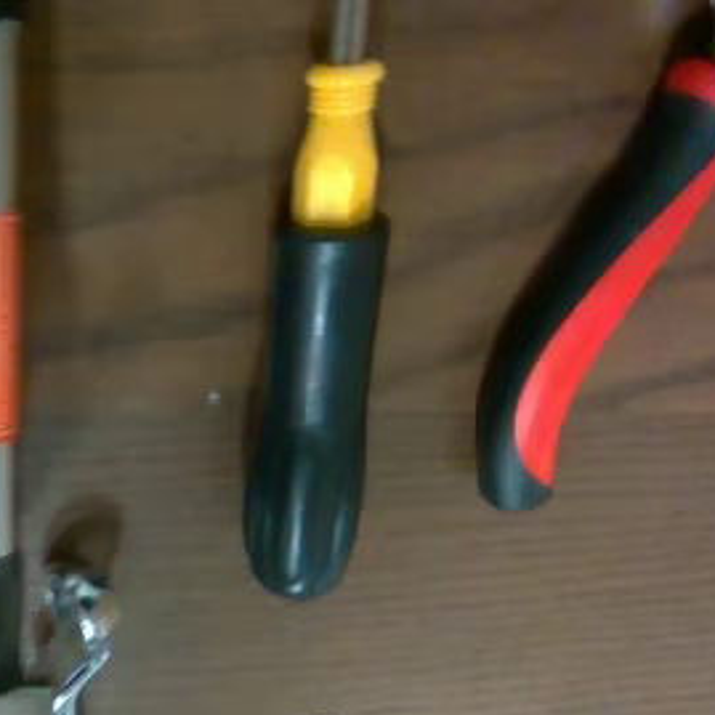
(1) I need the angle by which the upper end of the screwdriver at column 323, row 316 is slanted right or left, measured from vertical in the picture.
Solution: 5° right
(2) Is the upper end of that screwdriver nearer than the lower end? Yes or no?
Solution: Yes
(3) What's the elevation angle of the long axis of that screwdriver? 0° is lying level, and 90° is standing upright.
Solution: 7°
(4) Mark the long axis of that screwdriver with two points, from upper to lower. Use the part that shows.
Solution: column 347, row 0 and column 299, row 598
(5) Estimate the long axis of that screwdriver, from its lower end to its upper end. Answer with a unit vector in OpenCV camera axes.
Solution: (0.06, -0.94, -0.32)
